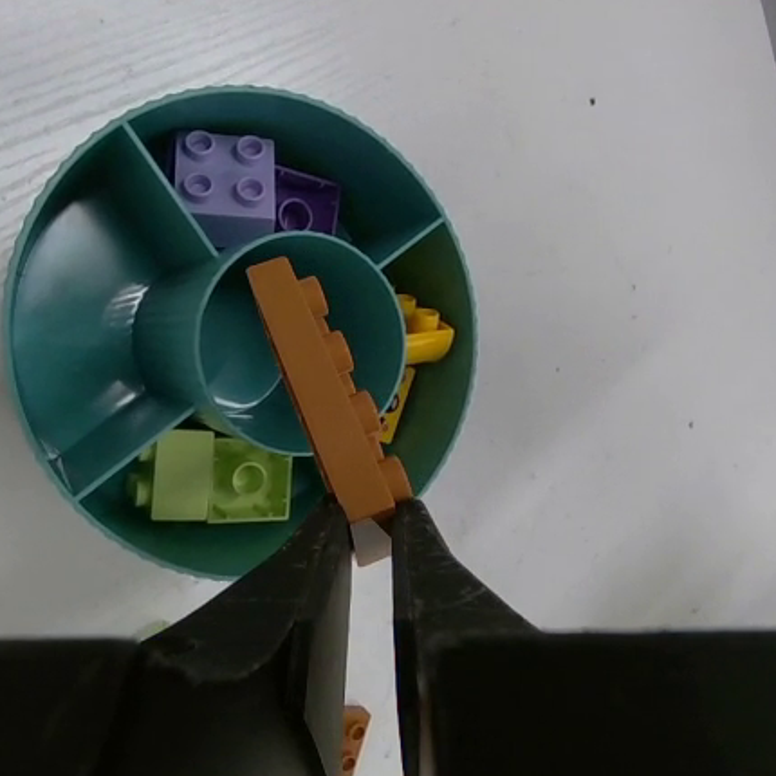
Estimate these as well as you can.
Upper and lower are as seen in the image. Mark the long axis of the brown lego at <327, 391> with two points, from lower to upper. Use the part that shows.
<381, 518> and <271, 259>
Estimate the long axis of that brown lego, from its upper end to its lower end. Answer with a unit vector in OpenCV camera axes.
[0.39, 0.84, -0.38]
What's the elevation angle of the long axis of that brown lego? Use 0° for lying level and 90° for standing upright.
35°.
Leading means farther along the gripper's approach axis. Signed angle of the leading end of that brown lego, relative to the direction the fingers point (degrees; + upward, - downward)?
19
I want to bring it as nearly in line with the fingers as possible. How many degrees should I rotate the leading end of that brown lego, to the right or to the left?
Turn it right by 24°.
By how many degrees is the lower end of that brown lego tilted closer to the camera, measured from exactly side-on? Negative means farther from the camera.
25
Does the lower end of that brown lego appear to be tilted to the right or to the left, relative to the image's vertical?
Right.
